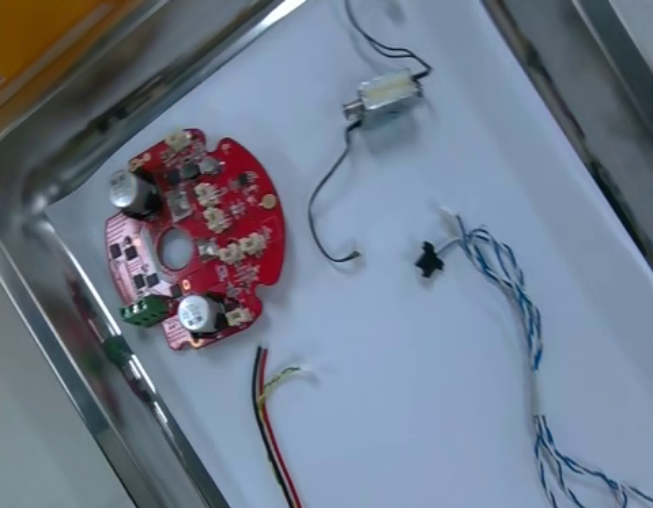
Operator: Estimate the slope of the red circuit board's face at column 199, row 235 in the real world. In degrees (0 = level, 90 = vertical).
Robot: 11 deg.
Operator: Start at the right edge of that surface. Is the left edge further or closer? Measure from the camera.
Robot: Further.
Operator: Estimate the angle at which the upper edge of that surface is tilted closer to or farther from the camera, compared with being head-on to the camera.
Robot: 10 deg farther.
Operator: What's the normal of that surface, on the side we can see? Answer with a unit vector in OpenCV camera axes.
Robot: (-0.32, -0.13, -0.94)
